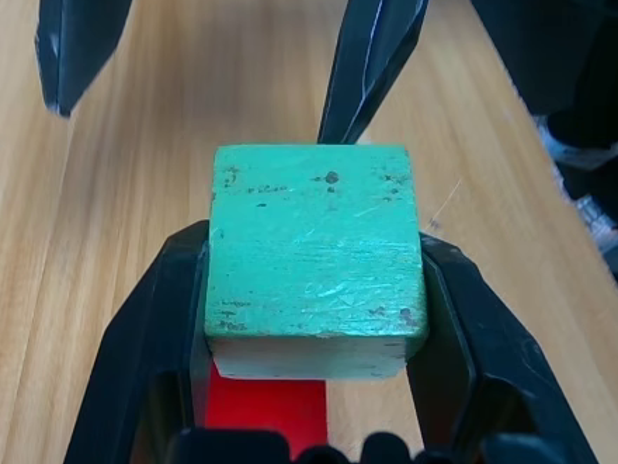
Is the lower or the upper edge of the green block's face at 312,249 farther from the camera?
the upper edge

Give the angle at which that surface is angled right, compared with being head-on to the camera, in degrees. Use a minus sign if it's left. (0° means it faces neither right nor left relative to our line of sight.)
3

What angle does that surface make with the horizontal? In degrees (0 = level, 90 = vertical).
10 degrees

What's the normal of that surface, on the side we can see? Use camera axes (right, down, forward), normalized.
[0.04, -0.46, -0.89]

